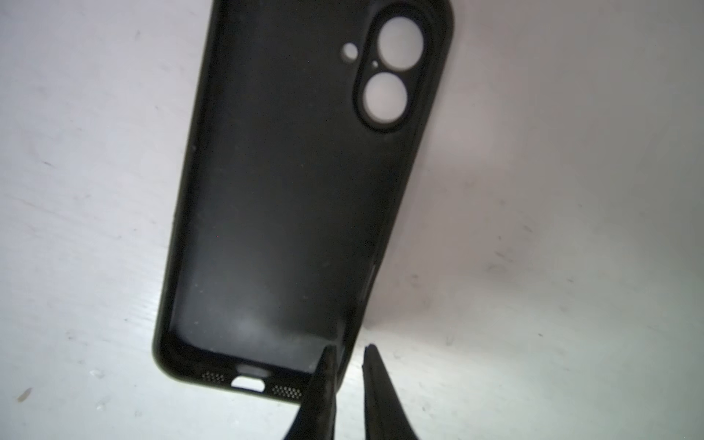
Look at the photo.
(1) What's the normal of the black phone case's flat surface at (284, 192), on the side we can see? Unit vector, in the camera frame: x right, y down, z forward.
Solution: x=0.08, y=0.20, z=-0.98
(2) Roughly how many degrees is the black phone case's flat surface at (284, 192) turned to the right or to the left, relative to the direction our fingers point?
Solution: Right by 4 deg.
